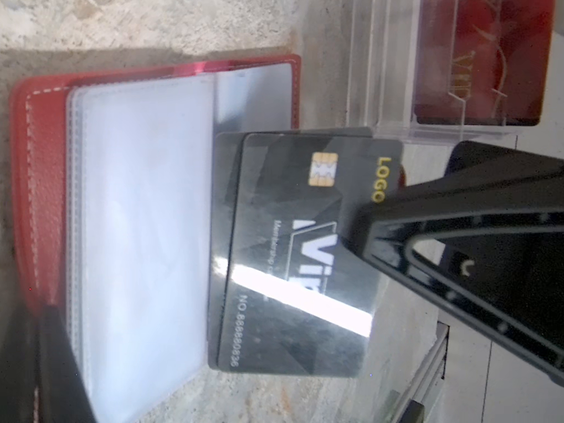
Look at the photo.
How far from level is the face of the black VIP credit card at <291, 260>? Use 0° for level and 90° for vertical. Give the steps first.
Normal (right, down, forward): x=0.57, y=0.31, z=-0.76
Up: x=0.92, y=0.21, z=-0.33
Result: 33 degrees
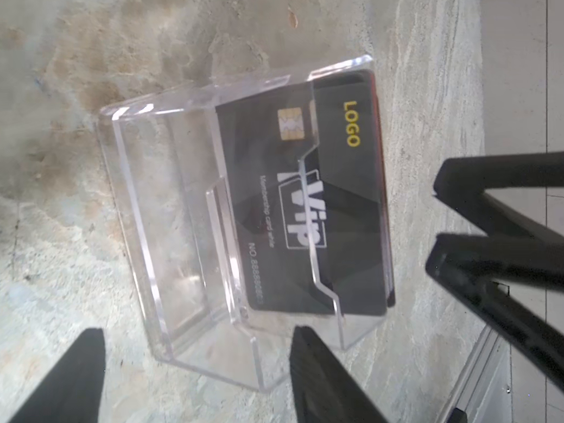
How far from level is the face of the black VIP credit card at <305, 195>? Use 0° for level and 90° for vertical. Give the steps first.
Normal (right, down, forward): x=-0.07, y=0.43, z=-0.90
Up: x=0.78, y=0.18, z=-0.60
Result: 56 degrees
